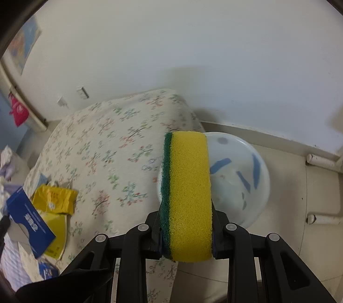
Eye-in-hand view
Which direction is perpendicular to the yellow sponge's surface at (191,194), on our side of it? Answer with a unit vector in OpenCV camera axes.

(-0.03, -0.48, -0.88)

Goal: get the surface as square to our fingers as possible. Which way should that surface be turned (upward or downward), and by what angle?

turn it 39 degrees down

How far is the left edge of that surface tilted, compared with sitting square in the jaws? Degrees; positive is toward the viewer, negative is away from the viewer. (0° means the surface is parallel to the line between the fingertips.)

4

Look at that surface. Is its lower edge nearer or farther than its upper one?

nearer

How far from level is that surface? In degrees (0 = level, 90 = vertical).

15 degrees

